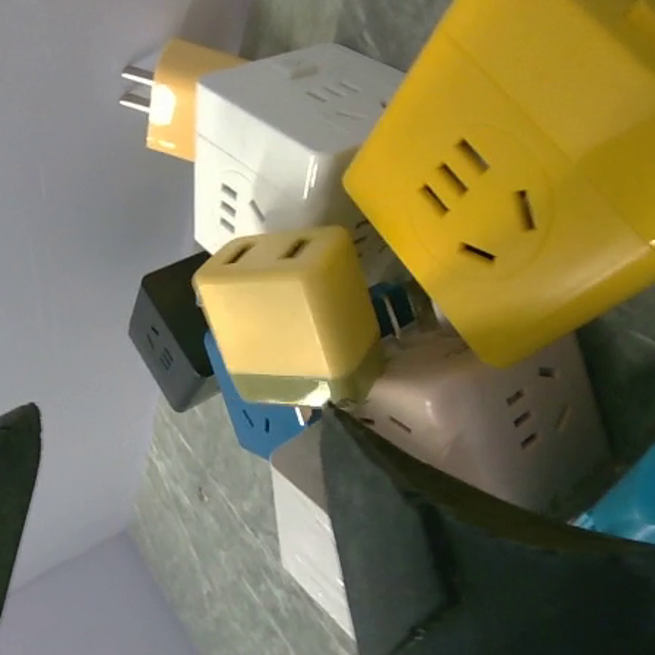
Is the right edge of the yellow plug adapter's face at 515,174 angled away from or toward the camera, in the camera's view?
toward

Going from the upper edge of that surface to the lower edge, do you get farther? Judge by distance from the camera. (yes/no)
yes

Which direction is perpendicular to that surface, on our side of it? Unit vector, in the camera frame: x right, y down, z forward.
[-0.70, 0.37, -0.61]

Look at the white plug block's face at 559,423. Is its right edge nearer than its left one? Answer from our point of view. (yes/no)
no

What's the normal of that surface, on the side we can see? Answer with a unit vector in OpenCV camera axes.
[0.61, 0.03, -0.79]

